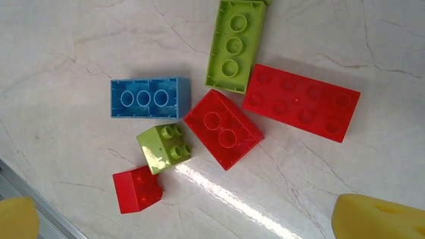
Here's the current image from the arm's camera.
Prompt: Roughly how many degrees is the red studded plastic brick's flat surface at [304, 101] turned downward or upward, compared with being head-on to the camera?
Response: 0°

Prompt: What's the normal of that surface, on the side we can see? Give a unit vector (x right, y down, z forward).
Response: (-0.36, 0.05, -0.93)

